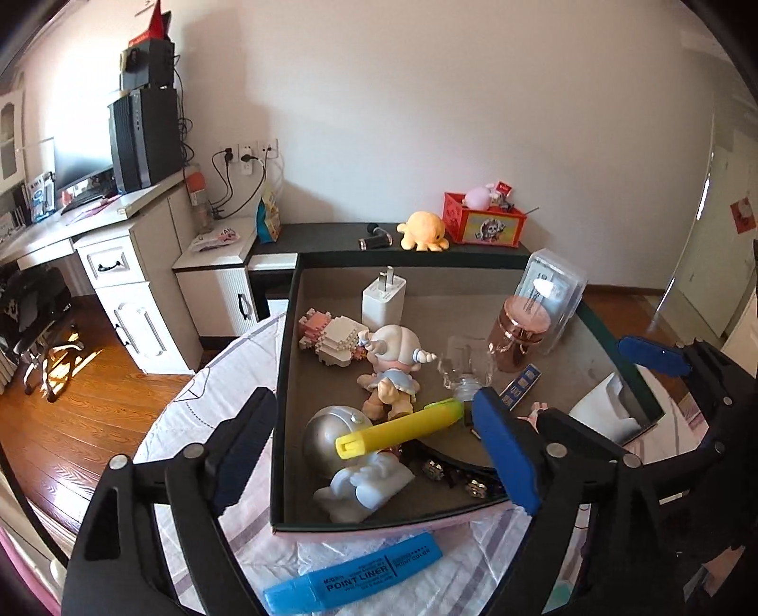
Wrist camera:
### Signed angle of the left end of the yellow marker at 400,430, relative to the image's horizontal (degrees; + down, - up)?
19

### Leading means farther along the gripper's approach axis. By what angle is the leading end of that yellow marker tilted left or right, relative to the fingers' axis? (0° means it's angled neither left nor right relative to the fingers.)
51° right

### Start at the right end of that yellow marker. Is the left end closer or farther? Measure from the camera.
Closer

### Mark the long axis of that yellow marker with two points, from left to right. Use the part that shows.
336,450 and 463,405

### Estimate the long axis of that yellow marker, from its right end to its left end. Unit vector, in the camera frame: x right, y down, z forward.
x=-0.74, y=-0.04, z=-0.68

